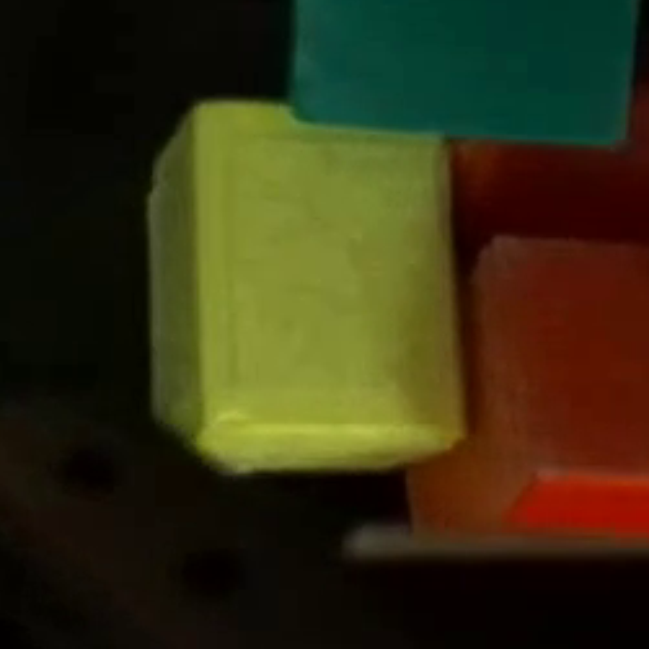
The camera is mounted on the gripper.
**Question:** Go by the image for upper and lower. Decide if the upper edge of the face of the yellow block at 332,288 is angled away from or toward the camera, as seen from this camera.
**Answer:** away

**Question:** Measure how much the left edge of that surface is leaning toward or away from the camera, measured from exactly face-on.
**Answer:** toward by 30 deg

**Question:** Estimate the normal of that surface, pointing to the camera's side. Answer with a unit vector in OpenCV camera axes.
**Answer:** [0.48, -0.22, -0.85]

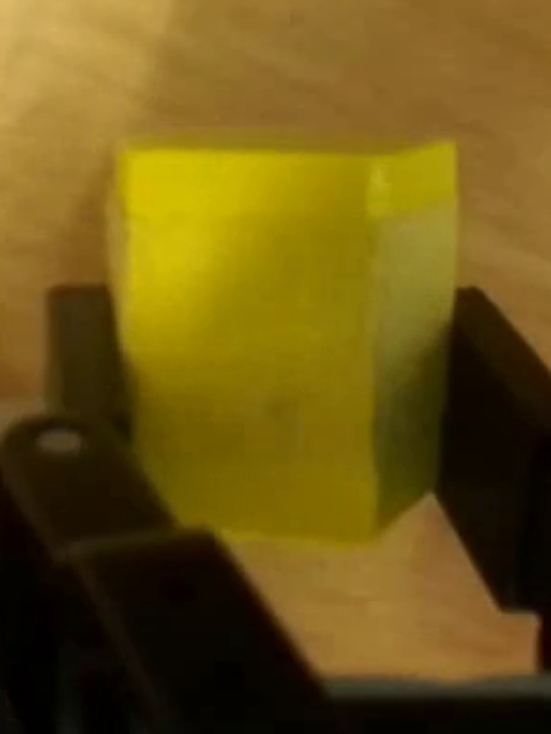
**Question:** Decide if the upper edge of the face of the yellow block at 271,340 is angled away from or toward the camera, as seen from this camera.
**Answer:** toward

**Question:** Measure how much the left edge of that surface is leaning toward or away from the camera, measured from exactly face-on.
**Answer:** away by 6 deg

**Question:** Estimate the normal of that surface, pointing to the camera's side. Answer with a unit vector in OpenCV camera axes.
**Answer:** [-0.11, 0.21, -0.97]

